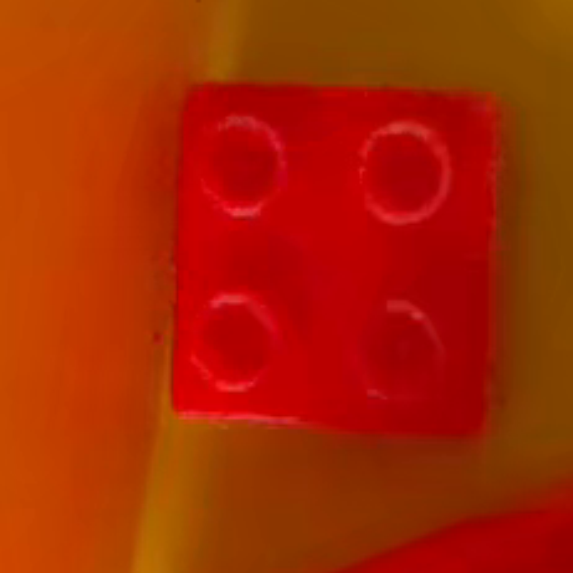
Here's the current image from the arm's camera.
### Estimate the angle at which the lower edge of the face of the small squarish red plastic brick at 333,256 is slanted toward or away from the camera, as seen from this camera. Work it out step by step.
Normal (right, down, forward): [-0.14, 0.08, -0.99]
Result: 4 degrees away from the camera

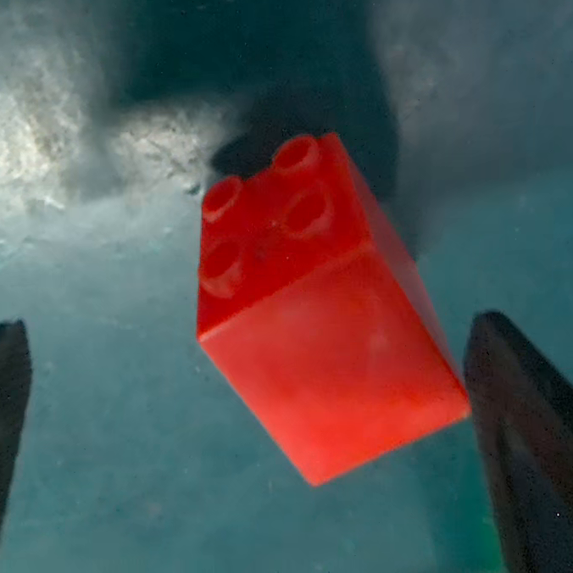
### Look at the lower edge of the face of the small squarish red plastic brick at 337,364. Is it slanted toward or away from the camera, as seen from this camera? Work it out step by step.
Normal (right, down, forward): [0.08, 0.65, -0.76]
Result: away from the camera

